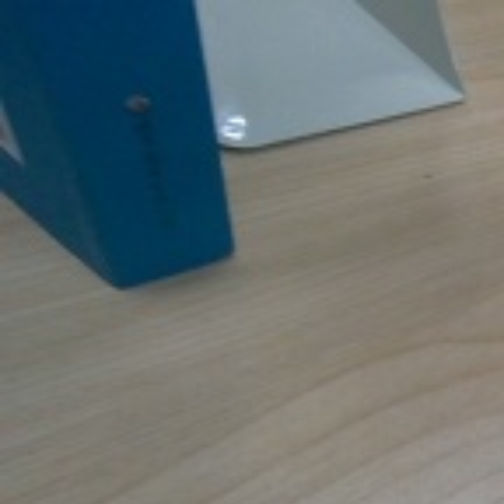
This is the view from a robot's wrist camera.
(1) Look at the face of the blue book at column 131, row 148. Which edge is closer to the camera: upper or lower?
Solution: the upper edge
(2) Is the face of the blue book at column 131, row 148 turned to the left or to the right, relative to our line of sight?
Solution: to the right
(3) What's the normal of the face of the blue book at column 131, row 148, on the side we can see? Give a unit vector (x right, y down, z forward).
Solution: (0.48, 0.59, -0.65)
